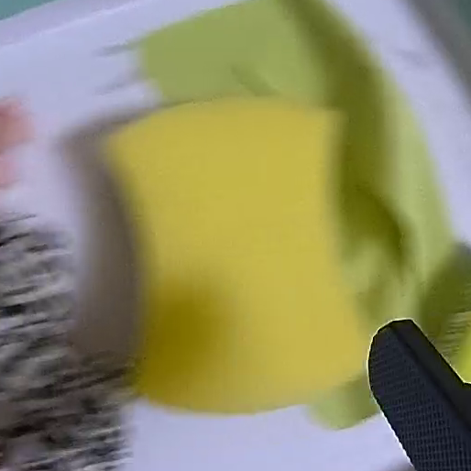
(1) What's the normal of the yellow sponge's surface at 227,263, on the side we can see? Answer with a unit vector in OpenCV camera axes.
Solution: (0.09, -0.18, -0.98)
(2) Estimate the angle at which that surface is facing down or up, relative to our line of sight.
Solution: 8 deg up.
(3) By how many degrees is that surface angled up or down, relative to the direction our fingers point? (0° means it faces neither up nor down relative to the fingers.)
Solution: 33 deg up.
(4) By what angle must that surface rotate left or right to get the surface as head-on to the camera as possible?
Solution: Turn it 4 deg left.
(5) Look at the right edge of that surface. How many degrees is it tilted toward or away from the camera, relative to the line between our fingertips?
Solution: 6 deg toward the camera.
